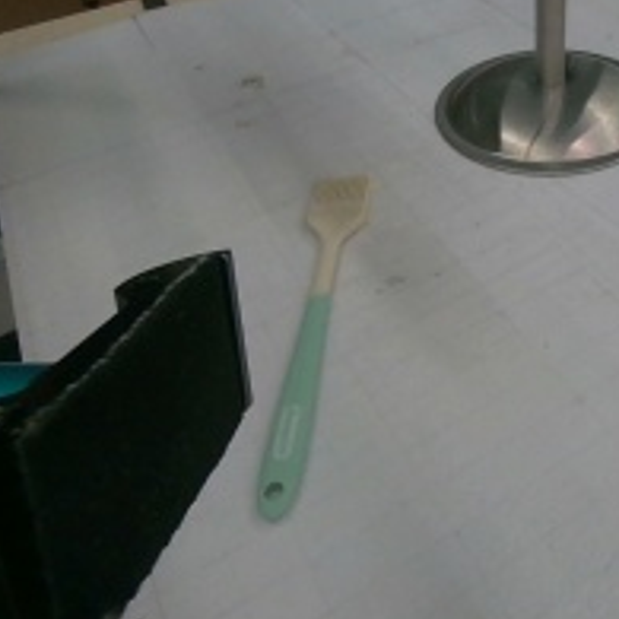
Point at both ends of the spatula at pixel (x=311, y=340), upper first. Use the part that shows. (x=346, y=174) and (x=273, y=519)
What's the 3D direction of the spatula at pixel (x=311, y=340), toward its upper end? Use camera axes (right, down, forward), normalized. [0.15, -0.73, 0.66]
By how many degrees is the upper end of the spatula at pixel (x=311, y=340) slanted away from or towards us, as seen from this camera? 42° away from us
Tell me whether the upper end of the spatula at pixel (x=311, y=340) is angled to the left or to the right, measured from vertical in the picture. To the right
